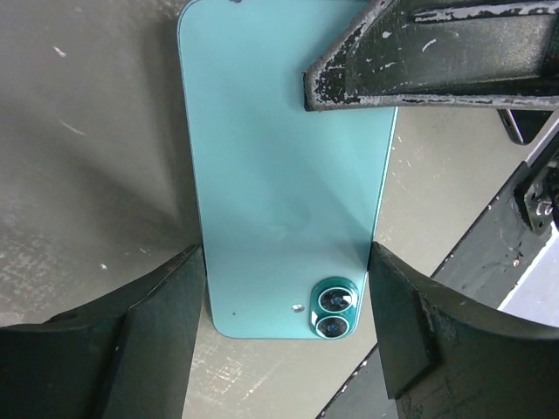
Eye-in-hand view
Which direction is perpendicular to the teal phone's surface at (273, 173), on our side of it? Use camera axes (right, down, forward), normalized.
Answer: [0.00, 0.45, -0.89]
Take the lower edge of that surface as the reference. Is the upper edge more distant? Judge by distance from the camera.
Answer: No
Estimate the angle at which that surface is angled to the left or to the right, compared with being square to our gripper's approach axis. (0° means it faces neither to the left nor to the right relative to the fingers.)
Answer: Right by 2°
